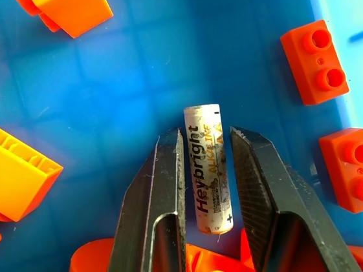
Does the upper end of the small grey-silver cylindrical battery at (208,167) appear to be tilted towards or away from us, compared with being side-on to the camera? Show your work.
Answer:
Ends: upper (200,105); lower (215,235)
Axis, lower to upper (right, down, forward): [-0.12, -0.99, -0.13]
Result: towards
